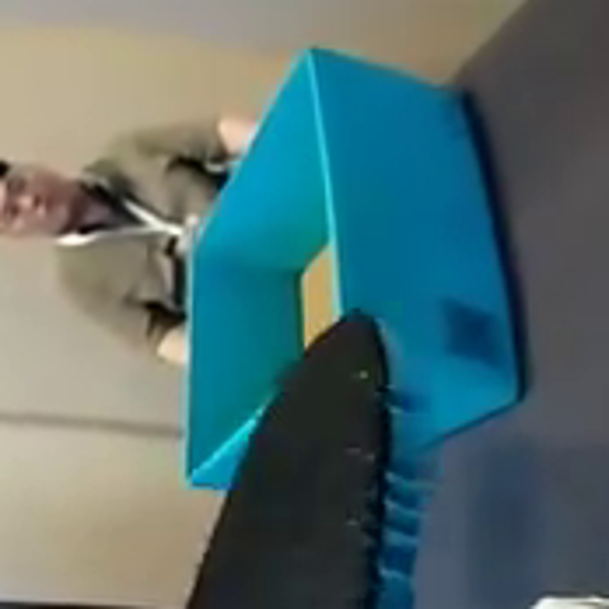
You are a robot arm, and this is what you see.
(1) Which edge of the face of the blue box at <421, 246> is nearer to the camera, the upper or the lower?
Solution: The lower edge
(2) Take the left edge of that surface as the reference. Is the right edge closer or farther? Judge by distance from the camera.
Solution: Farther
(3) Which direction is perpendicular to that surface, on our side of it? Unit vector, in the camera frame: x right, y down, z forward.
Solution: [0.41, -0.46, -0.78]
